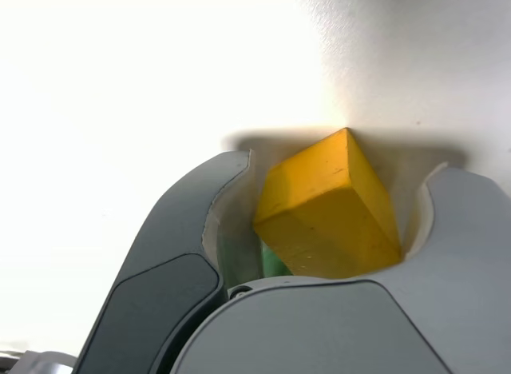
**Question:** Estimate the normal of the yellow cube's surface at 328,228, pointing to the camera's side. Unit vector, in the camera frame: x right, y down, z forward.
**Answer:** [-0.16, 0.49, -0.86]

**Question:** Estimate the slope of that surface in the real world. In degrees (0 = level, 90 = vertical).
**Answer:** 7°

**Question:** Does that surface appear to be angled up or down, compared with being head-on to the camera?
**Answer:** down

